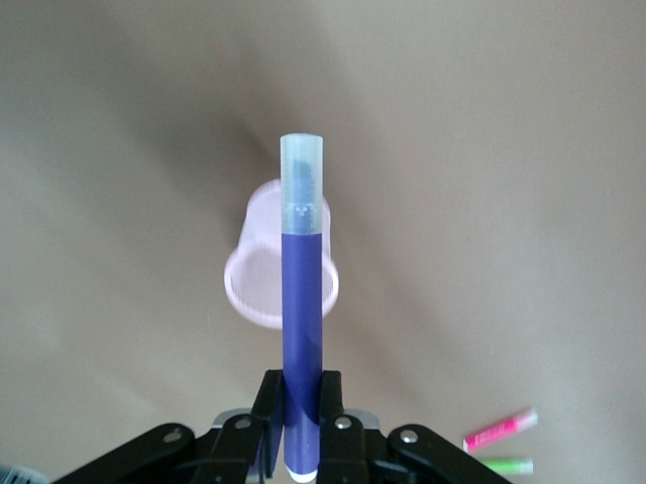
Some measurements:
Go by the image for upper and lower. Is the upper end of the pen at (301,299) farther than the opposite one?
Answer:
no
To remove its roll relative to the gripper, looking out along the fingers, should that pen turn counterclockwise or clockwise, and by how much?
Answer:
turn it CCW by 2°
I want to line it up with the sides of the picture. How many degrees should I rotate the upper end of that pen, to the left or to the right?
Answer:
0°
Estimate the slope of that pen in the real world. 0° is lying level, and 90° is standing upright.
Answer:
30°
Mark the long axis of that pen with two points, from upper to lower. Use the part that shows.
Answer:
(302,134) and (300,482)
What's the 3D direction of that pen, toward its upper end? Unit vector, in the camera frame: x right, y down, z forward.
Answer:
x=0.01, y=-0.99, z=-0.10
